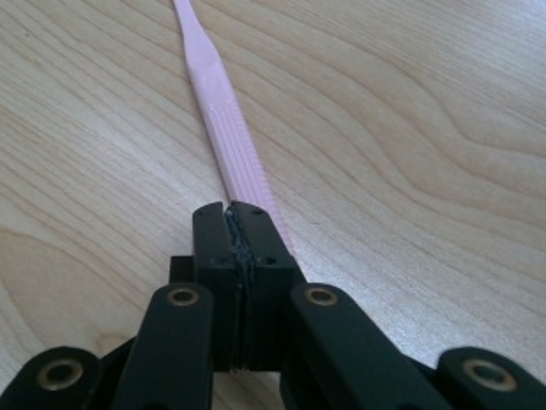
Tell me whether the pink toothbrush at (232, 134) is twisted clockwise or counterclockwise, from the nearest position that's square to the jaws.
CCW
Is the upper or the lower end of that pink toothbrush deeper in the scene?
the upper end
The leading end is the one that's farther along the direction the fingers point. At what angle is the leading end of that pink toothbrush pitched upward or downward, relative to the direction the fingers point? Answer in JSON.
{"direction": "up", "degrees": 47}
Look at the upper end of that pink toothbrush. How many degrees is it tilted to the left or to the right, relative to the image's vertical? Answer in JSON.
{"direction": "left", "degrees": 23}
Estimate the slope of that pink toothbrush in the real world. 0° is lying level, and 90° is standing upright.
1°
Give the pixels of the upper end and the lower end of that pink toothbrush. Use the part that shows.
(176, 0) and (283, 256)
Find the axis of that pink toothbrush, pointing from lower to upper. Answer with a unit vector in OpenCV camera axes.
[-0.37, -0.86, 0.36]
